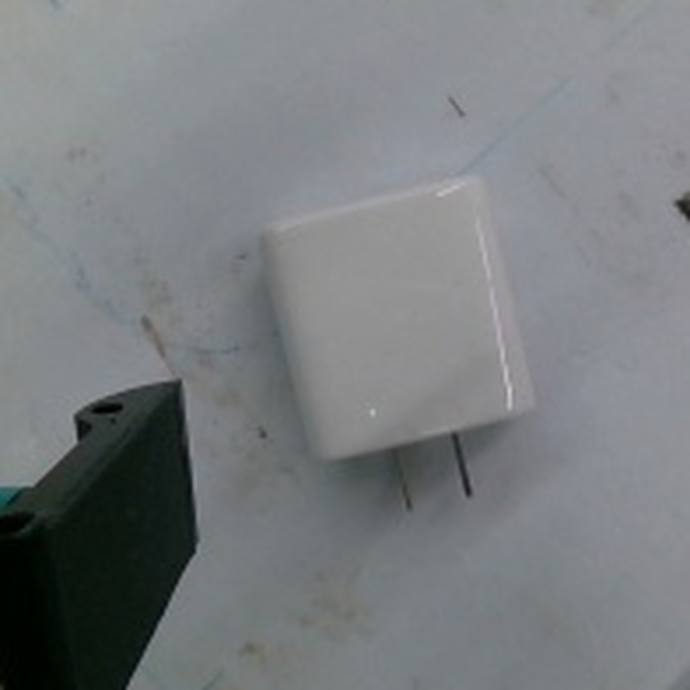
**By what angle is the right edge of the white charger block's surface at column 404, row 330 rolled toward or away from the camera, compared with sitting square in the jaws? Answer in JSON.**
{"direction": "toward", "degrees": 1}

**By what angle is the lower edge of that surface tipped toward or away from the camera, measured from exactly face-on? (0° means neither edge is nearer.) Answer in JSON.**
{"direction": "toward", "degrees": 4}

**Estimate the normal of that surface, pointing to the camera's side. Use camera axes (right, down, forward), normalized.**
(-0.09, -0.05, -0.99)

